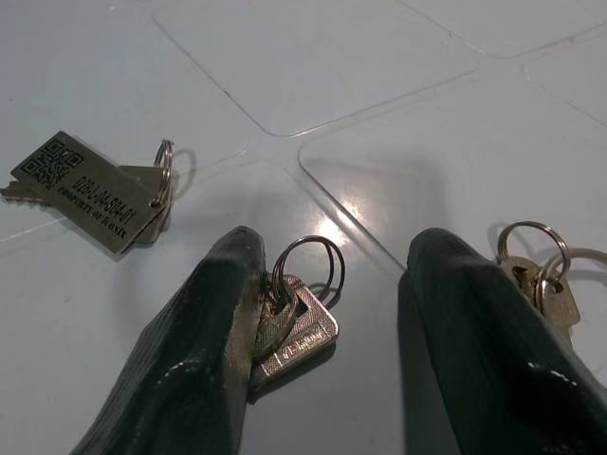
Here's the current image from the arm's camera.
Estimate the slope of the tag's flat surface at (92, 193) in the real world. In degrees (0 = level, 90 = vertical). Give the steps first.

Normal (right, down, forward): x=0.02, y=-0.50, z=-0.87
Up: x=0.05, y=-0.54, z=-0.84
Result: 3 degrees

